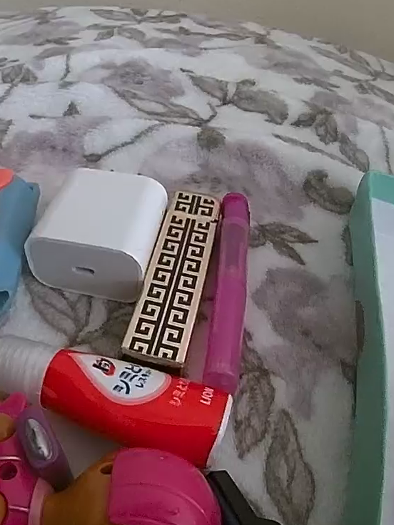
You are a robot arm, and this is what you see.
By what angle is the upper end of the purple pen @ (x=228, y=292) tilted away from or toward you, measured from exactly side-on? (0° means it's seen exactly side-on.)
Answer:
38° away.
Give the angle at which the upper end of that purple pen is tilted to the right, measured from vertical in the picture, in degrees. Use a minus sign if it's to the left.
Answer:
6
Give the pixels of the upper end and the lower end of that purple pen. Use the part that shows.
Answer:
(x=235, y=193) and (x=215, y=391)
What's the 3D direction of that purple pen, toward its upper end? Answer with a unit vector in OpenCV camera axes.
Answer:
(0.12, -0.76, 0.64)
